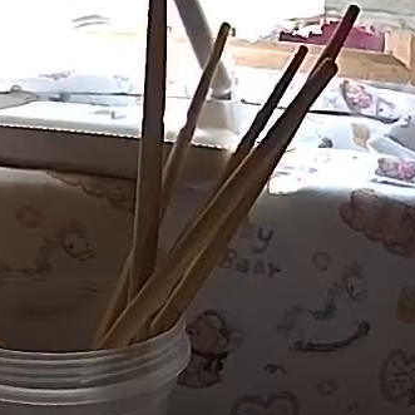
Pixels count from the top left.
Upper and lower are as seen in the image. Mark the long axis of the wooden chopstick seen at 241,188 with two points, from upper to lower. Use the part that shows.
364,13 and 111,359

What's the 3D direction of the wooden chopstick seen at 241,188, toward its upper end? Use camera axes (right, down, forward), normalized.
x=0.60, y=-0.80, z=-0.06

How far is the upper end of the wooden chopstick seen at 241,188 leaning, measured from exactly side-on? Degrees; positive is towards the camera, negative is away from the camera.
1

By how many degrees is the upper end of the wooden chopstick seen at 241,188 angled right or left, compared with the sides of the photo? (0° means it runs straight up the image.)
36 degrees right

